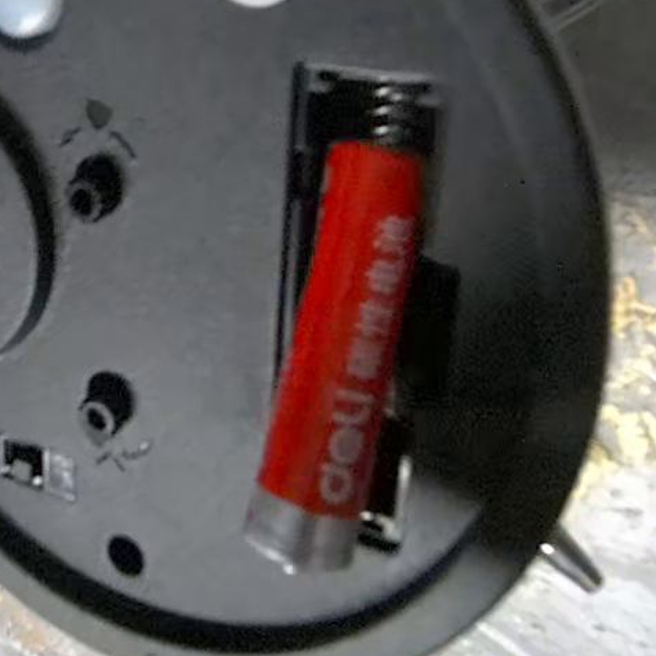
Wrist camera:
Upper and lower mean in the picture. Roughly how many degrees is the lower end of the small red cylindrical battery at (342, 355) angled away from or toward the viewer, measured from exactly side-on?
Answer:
away from the viewer by 2°
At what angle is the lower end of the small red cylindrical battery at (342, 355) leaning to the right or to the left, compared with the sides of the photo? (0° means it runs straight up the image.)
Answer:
to the left by 12°
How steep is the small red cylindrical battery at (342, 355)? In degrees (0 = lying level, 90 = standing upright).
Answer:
24°
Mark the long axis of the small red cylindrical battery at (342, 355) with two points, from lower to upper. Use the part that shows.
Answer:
(297, 574) and (385, 144)
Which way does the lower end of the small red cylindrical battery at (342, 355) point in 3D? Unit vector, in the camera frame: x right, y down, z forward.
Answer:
(-0.22, 0.97, 0.01)
